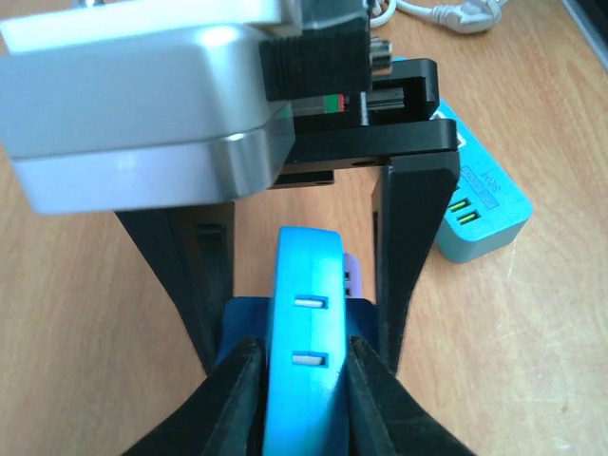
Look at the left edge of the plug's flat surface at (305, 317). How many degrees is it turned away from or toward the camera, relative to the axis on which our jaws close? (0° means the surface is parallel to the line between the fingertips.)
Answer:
1° toward the camera
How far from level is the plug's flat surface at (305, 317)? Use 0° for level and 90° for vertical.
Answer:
12°
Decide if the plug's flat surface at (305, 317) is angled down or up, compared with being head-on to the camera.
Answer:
up
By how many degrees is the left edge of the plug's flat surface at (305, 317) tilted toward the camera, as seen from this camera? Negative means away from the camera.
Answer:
2
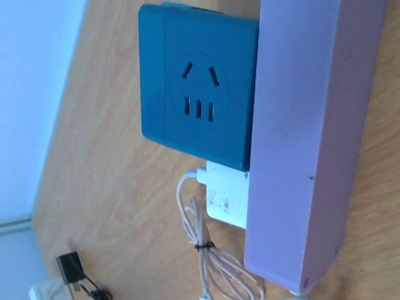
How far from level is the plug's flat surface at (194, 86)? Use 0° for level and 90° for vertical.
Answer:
17°
